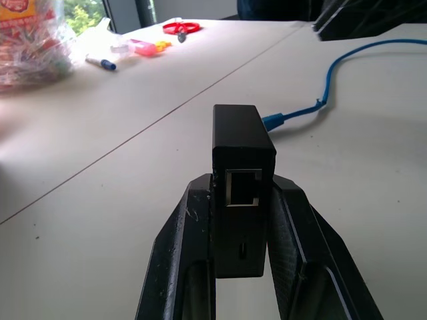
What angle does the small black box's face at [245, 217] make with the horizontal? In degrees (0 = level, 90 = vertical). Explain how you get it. Normal (right, down, forward): x=0.01, y=0.31, z=-0.95
Up: x=-0.12, y=-0.79, z=-0.60
Result: 71°
